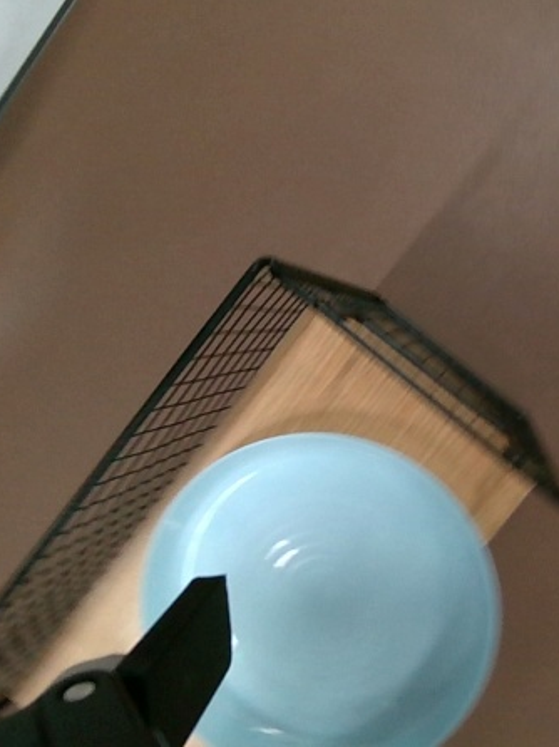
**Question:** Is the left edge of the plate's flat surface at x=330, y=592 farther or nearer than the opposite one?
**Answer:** Farther

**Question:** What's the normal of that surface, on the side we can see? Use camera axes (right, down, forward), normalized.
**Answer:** (-0.33, -0.01, -0.94)

